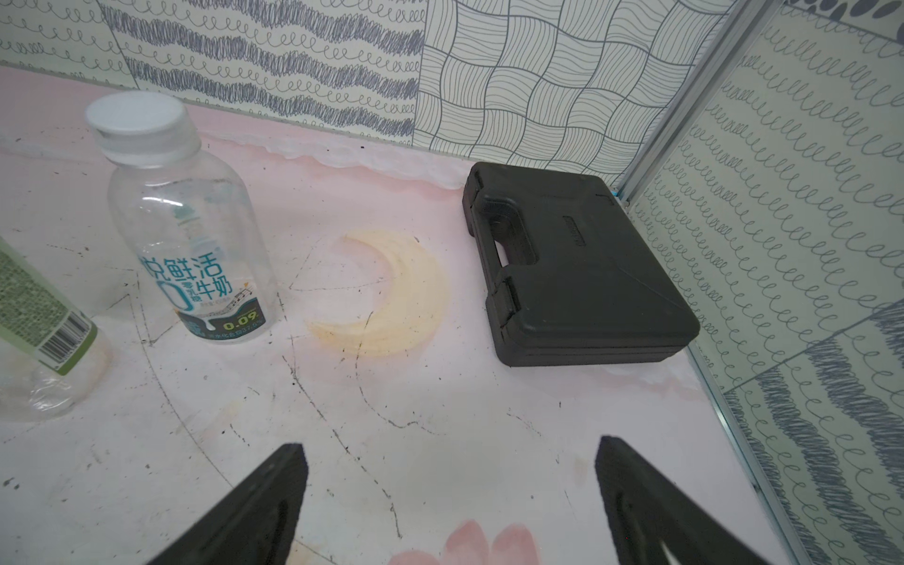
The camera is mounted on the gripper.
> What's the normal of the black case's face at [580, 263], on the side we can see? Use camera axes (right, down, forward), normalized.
[0.20, -0.63, -0.75]
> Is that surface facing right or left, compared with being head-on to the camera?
right
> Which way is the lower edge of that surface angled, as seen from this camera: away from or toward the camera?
toward the camera
